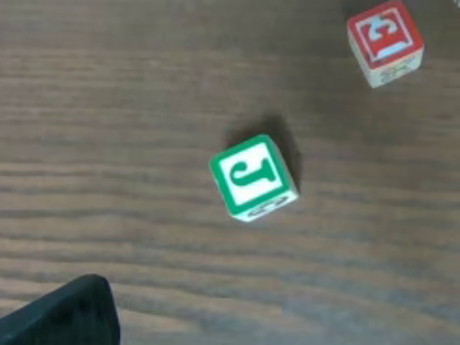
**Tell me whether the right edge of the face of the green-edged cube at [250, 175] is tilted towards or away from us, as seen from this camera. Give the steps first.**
Normal (right, down, forward): (-0.23, -0.15, -0.96)
Result: Towards us.

